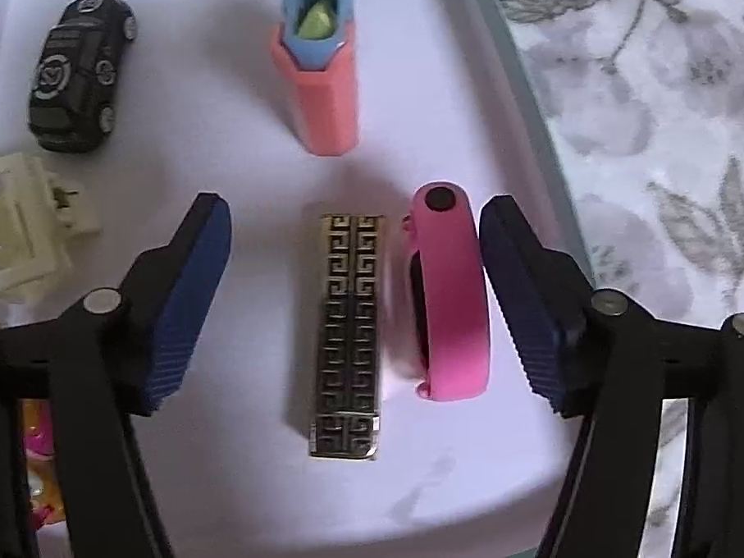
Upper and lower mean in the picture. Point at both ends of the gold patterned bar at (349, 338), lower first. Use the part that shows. (339, 459) and (358, 214)
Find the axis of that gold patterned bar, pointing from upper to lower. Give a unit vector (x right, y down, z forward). x=-0.06, y=0.99, z=-0.10
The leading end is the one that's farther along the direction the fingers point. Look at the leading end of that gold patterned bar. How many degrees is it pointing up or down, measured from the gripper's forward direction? 46 degrees up.
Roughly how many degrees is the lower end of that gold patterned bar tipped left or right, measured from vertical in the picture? 5 degrees left.
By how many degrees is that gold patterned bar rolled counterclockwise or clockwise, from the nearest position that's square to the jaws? 6 degrees clockwise.
